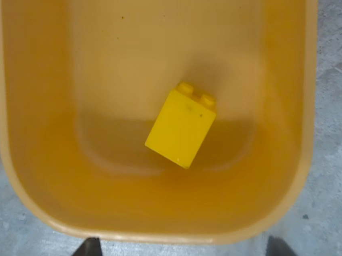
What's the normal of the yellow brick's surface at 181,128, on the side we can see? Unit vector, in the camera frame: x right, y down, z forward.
(-0.13, 0.21, -0.97)

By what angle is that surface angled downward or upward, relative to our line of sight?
12° down.

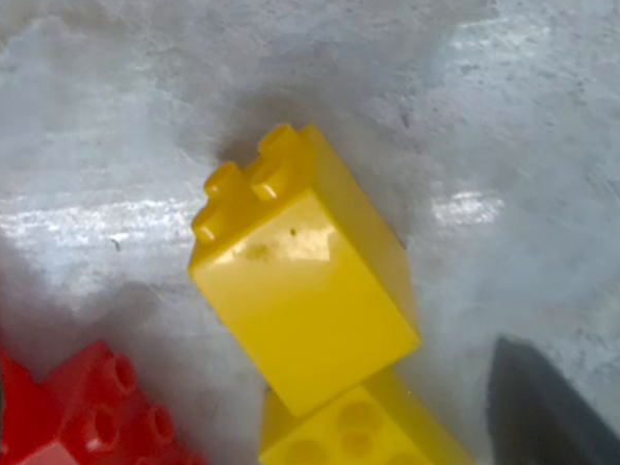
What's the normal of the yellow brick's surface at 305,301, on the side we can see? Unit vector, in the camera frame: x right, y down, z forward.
(-0.03, 0.55, -0.83)

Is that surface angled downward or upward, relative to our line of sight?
Down.

